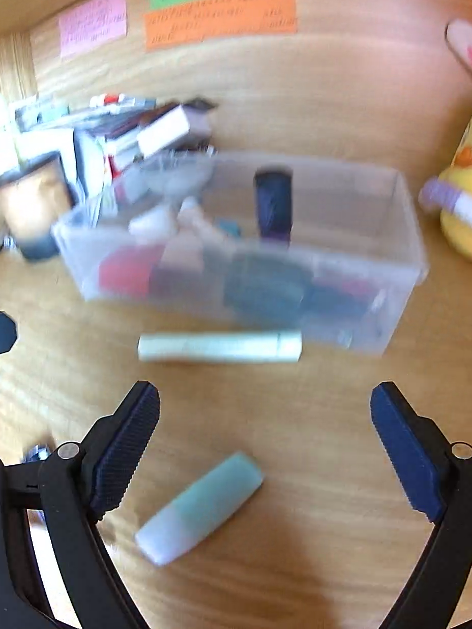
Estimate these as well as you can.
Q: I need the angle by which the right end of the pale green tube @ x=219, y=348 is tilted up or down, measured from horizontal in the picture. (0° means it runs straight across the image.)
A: 0°
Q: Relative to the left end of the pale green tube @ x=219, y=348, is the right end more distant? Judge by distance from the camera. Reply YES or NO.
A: NO
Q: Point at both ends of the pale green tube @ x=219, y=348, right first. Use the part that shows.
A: x=302, y=346 and x=137, y=347
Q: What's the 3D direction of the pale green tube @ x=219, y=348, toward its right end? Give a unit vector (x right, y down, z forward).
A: [1.00, -0.02, -0.09]
